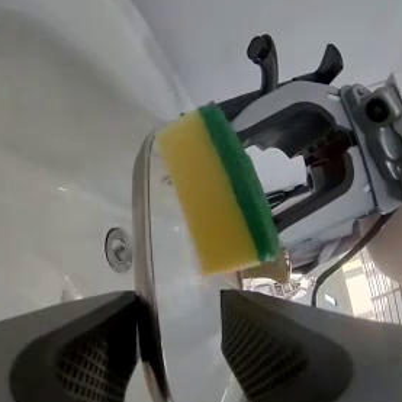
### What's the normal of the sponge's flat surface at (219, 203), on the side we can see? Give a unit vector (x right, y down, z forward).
x=-0.21, y=0.01, z=-0.98

